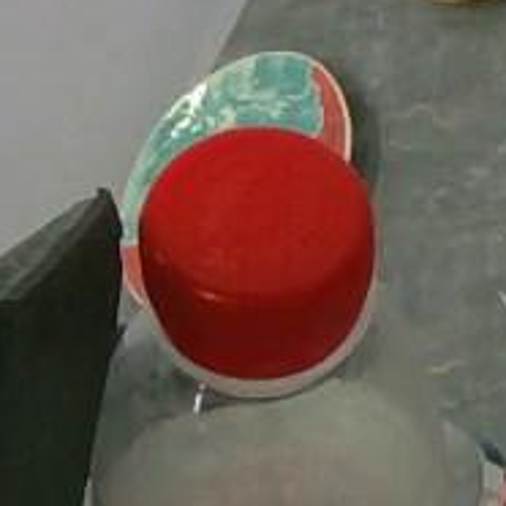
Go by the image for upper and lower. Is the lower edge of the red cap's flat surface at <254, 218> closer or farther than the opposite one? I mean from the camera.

closer

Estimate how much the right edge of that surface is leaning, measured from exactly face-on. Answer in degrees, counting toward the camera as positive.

3

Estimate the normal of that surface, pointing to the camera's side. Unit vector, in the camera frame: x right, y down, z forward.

[-0.06, -0.44, -0.90]

